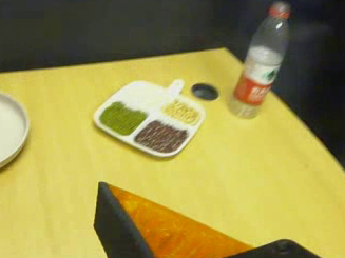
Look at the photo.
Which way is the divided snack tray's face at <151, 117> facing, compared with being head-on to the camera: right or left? Right.
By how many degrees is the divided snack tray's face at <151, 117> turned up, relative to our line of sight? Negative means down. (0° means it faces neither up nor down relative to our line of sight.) 45
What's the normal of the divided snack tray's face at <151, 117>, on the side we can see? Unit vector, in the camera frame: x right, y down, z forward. x=0.19, y=-0.68, z=-0.71
